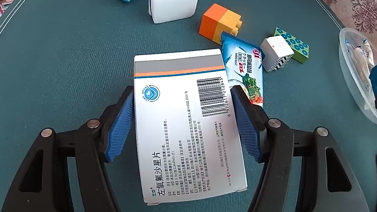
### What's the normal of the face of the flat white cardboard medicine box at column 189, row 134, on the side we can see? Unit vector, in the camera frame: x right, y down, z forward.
[0.09, -0.19, -0.98]

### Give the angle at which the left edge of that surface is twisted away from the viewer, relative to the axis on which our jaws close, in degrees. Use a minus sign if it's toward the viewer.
-3

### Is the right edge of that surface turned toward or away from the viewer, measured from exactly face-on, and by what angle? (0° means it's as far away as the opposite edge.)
5 degrees away from the viewer

